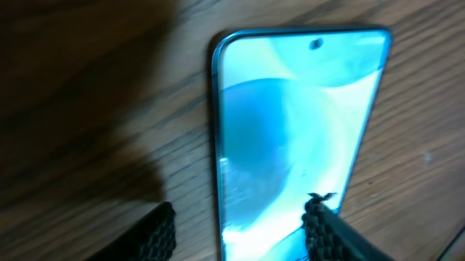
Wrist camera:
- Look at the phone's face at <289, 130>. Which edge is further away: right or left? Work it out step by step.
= Normal (right, down, forward): [0.33, 0.46, -0.83]
Result: The right edge.
